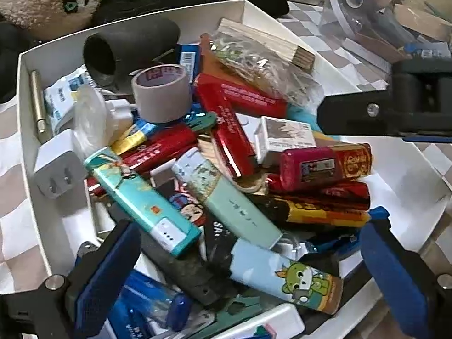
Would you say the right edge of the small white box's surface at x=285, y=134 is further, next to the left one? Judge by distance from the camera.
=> yes
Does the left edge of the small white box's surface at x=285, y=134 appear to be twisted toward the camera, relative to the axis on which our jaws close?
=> yes
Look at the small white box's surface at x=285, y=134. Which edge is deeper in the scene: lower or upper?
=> upper
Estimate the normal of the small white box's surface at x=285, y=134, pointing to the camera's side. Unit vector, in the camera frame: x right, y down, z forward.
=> (0.22, -0.54, -0.81)
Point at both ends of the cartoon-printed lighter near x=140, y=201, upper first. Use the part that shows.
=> x=94, y=151 and x=189, y=247
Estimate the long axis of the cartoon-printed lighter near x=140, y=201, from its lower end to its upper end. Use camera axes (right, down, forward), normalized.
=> (-0.76, -0.60, 0.25)
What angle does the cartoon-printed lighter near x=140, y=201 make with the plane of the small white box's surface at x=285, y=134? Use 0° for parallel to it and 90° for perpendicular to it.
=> 2°
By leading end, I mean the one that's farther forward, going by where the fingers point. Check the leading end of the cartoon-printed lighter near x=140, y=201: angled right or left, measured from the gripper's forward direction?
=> left
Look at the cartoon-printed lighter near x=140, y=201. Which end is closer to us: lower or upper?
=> lower
